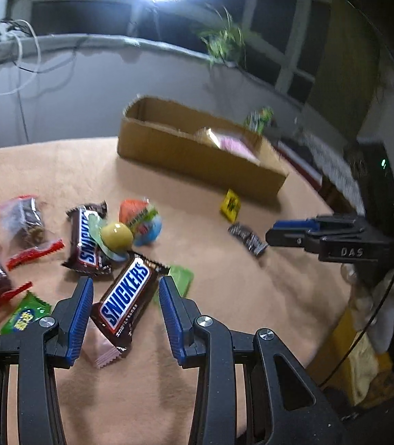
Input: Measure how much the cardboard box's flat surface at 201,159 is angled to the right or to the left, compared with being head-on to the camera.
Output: 2° to the left
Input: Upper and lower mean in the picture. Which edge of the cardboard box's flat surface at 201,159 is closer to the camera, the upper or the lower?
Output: the upper edge
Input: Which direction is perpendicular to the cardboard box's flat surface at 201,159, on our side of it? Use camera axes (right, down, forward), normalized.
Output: x=-0.08, y=0.80, z=-0.60
